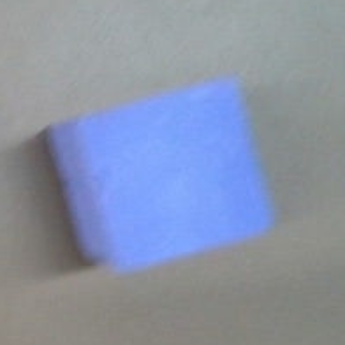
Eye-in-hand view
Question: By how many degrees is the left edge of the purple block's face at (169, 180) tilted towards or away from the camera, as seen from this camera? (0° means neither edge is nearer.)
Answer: towards by 17 deg

